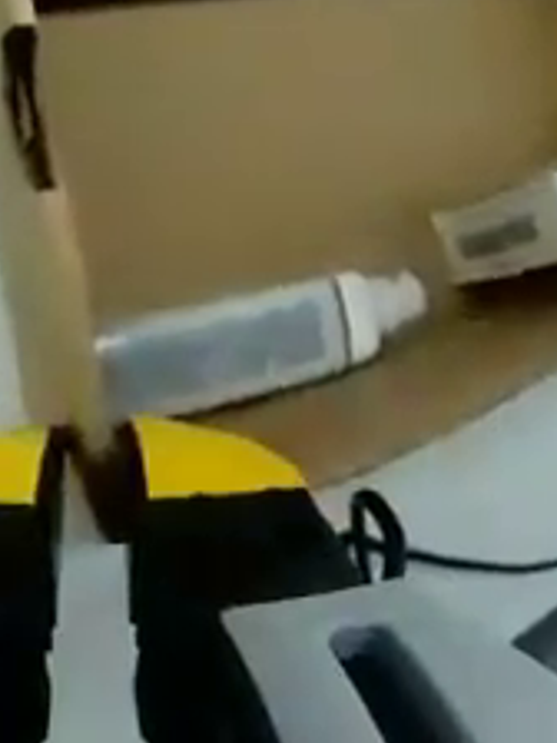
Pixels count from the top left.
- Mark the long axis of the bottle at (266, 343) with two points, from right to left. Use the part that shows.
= (425, 296) and (103, 380)
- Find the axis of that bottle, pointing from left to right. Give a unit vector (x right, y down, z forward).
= x=0.86, y=-0.23, z=0.46
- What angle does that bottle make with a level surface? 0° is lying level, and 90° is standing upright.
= 2°
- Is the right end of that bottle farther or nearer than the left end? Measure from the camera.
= Farther
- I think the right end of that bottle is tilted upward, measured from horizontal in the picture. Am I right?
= Yes
